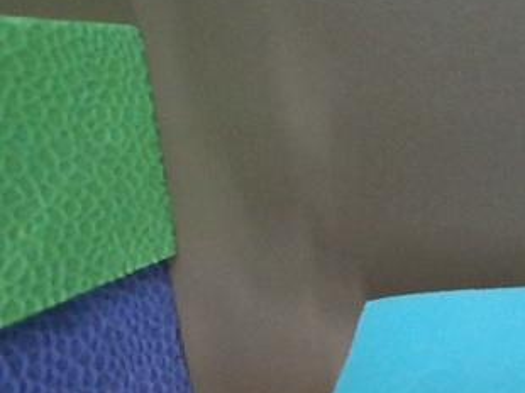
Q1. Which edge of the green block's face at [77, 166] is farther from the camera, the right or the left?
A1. right

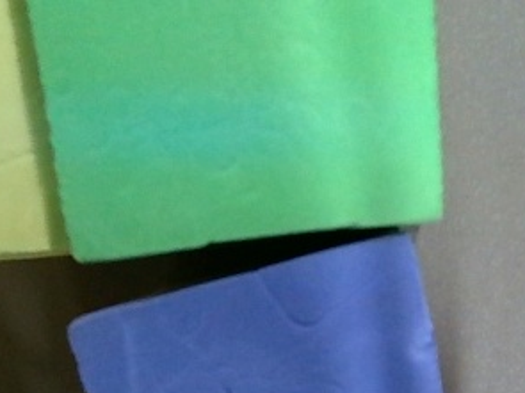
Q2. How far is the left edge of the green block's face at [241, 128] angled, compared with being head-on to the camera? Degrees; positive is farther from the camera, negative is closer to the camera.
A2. 11

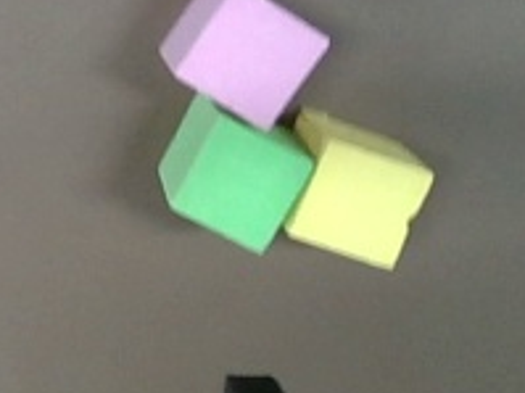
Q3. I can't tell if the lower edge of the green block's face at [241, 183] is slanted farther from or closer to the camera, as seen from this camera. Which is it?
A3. farther

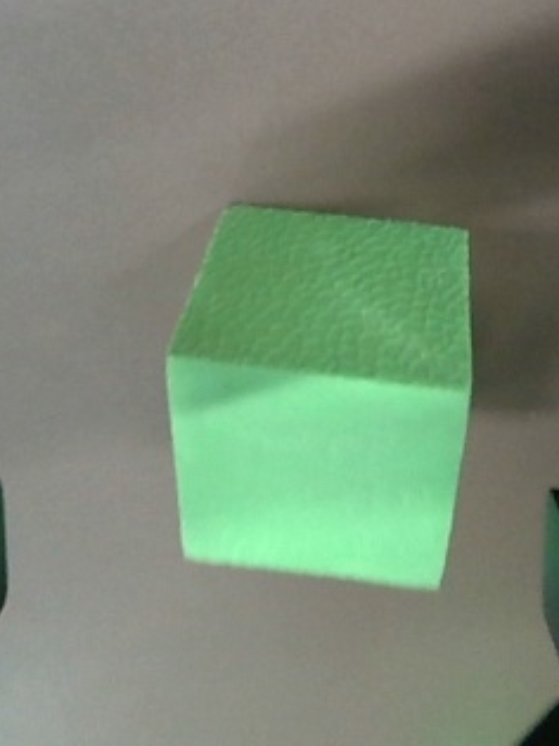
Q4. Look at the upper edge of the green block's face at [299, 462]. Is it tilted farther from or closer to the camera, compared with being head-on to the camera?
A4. closer

